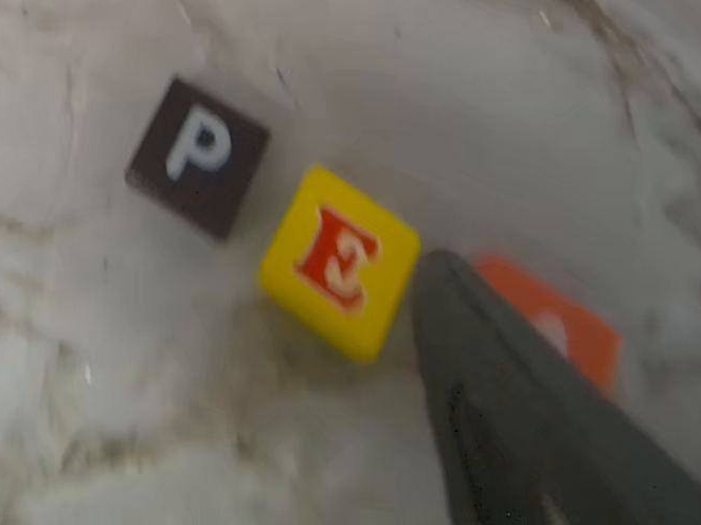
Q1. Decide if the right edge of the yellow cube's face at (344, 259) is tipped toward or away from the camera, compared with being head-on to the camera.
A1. away

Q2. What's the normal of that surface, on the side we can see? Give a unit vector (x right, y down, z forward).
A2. [0.20, -0.08, -0.98]

